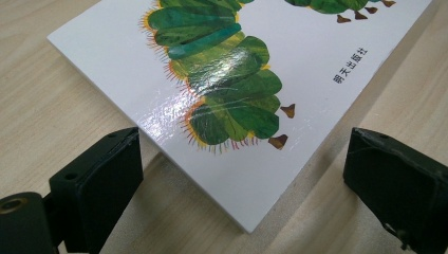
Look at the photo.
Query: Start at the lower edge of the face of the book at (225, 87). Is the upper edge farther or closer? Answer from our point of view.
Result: Farther.
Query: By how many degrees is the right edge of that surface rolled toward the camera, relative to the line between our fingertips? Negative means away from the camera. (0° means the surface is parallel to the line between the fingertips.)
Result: -1
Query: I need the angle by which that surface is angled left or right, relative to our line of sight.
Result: Right by 2 deg.
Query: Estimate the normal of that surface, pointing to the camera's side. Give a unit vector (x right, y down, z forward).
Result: x=0.02, y=-0.37, z=-0.93
